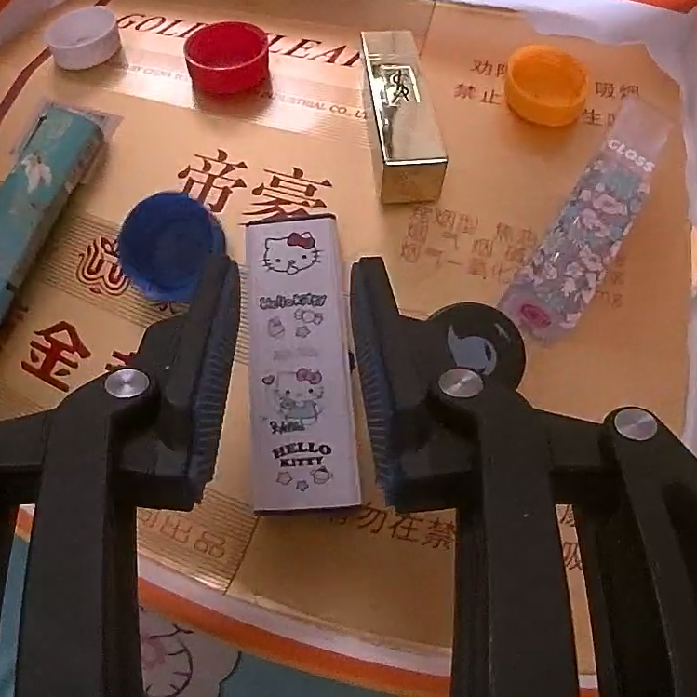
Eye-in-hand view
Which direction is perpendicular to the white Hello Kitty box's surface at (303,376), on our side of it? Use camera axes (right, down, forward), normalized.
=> x=-0.05, y=-0.23, z=-0.97
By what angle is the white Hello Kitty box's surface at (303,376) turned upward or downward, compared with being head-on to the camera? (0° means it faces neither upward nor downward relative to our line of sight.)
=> up by 11°
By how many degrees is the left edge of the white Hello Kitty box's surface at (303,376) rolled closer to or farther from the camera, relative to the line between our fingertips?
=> farther by 7°
